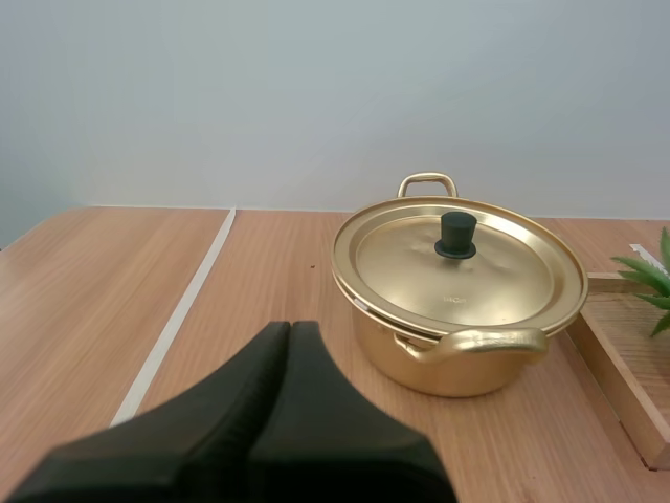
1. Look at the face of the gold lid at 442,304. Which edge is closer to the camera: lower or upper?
Lower
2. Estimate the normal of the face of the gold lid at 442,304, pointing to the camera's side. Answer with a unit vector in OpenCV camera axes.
(0.00, -0.82, -0.57)
